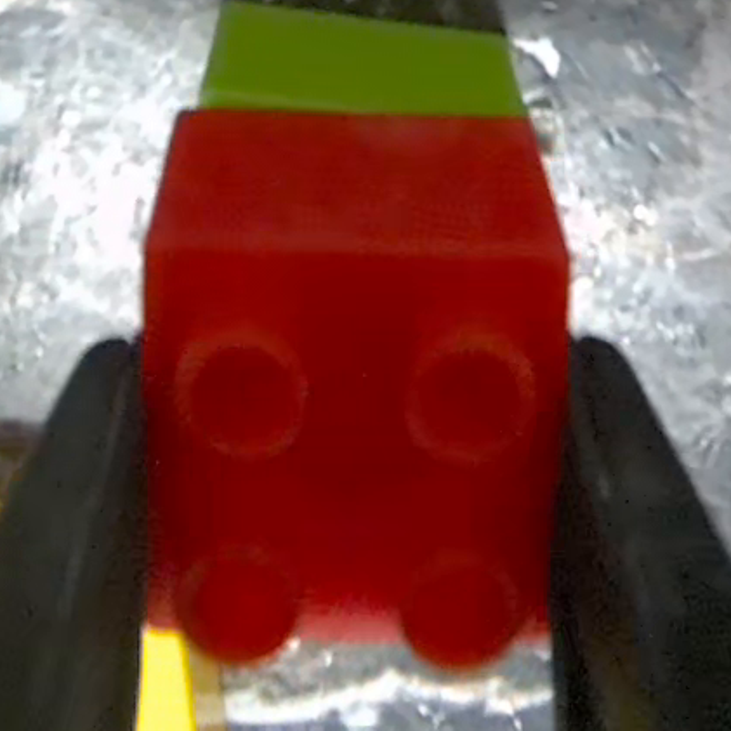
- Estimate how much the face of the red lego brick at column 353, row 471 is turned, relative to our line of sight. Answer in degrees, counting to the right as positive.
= 0
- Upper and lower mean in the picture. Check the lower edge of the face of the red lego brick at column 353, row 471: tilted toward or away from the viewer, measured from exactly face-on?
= away
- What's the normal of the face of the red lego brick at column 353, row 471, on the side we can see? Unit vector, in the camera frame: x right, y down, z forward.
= [0.01, 0.46, -0.89]
